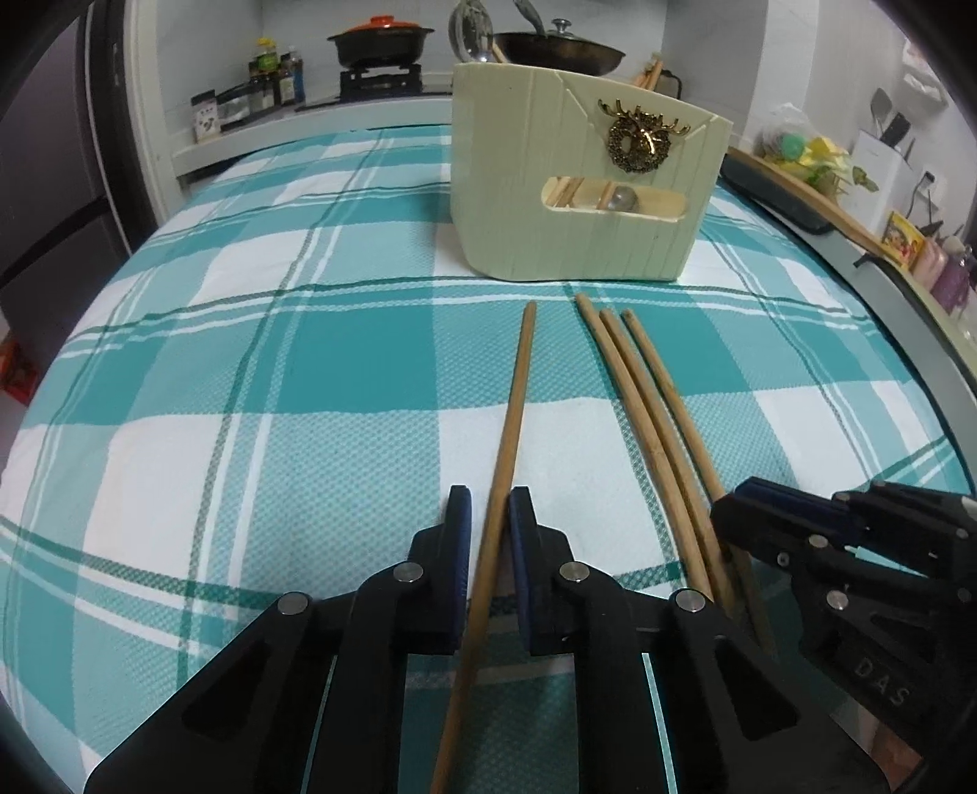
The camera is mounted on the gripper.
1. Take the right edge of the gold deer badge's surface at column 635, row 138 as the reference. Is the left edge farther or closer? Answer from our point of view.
Closer.
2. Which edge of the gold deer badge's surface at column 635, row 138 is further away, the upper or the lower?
Lower.
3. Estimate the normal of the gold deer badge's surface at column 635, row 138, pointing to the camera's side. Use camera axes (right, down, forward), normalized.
(0.19, 0.76, -0.62)
